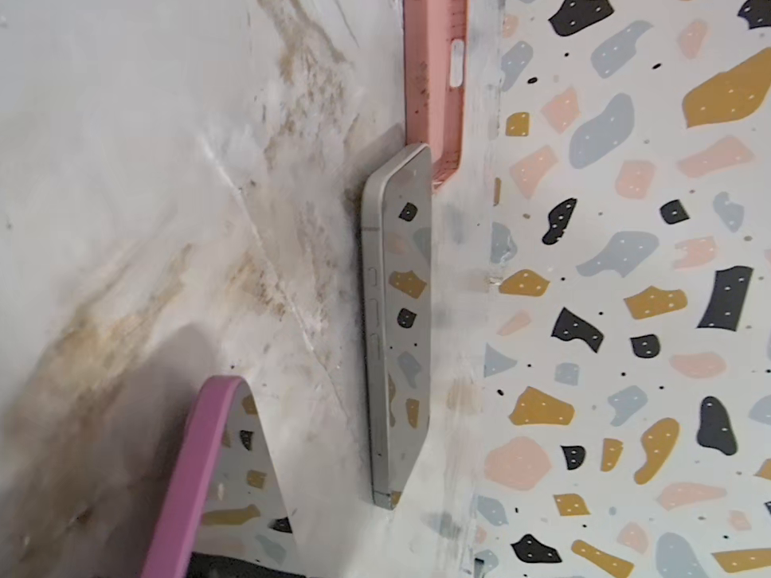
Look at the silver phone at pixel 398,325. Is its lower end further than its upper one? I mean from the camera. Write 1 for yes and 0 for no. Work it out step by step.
Ends: lower 397,509; upper 400,145
Axis, upper to lower (right, down, forward): (0.00, 0.95, 0.30)
Result: 1
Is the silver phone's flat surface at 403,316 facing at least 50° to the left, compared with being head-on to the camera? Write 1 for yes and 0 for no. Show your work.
Normal (right, down, forward): (0.94, 0.09, -0.32)
Result: 0
